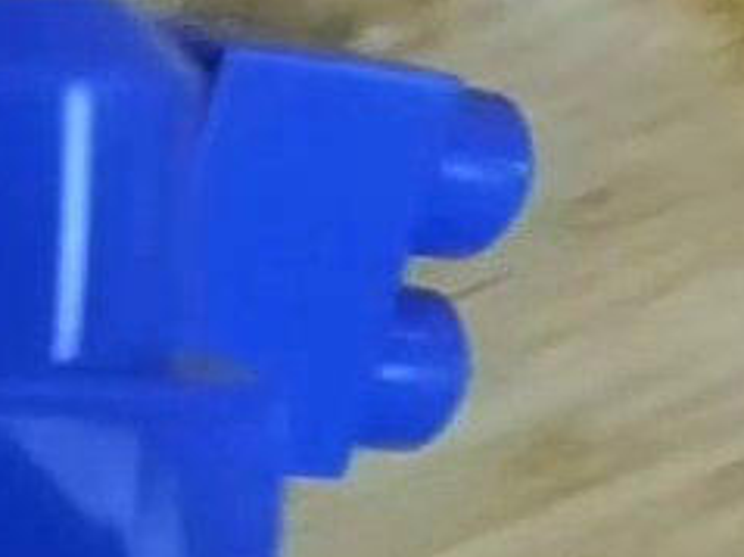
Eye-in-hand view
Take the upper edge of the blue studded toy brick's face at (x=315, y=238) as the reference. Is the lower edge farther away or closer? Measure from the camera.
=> Farther away
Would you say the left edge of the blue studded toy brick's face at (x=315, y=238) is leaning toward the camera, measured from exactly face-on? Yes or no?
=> Yes
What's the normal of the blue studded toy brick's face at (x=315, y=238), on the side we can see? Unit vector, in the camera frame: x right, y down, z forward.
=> [0.36, 0.28, -0.89]
